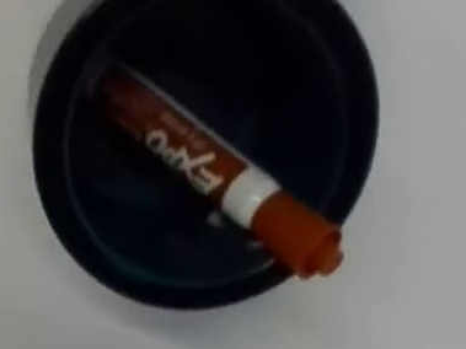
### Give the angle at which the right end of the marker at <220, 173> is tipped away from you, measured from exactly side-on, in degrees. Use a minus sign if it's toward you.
-26

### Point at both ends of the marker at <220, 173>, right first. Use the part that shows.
<334, 270> and <105, 74>

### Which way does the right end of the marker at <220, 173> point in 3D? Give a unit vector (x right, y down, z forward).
[0.69, 0.58, -0.42]

